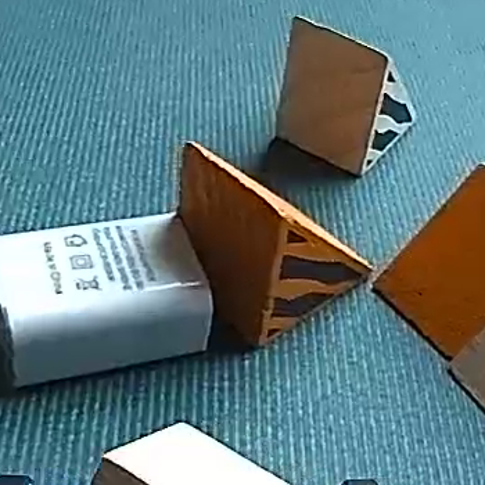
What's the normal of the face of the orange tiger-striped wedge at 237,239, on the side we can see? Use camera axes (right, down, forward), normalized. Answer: x=-0.70, y=0.40, z=-0.59
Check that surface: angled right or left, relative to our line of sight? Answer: Left
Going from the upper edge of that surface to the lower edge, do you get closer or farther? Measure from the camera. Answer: Farther
